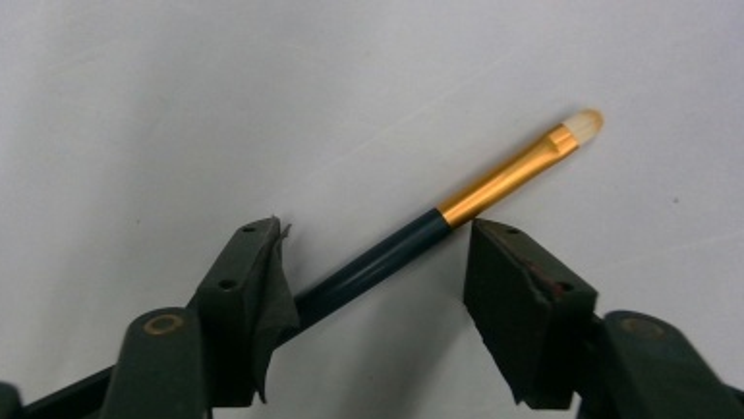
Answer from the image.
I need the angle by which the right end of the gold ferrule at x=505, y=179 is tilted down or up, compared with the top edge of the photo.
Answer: Up by 34 degrees
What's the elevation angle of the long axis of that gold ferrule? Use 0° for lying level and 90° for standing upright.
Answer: 5 degrees
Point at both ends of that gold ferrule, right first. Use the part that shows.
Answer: x=571, y=133 and x=445, y=219
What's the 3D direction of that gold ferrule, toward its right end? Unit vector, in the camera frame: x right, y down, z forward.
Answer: x=0.81, y=-0.58, z=-0.09
